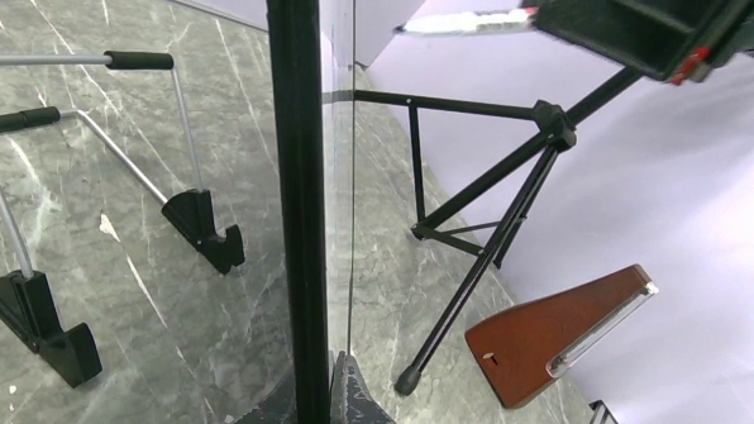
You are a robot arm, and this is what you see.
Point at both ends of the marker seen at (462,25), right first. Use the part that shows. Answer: (535,22) and (394,28)
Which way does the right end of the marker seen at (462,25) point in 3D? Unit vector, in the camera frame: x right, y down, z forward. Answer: (0.97, -0.10, 0.24)
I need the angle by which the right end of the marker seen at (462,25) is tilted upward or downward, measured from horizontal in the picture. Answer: 3° up
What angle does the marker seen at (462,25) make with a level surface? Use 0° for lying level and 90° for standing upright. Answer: 37°
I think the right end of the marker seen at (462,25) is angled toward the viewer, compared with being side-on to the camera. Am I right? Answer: no
